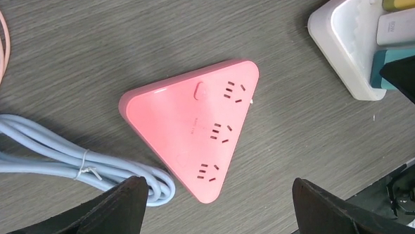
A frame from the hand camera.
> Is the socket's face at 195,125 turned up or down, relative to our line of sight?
Down
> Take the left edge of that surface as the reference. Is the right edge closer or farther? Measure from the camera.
Farther
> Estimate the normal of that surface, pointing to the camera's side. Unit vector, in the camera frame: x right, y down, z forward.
(0.43, 0.18, -0.88)
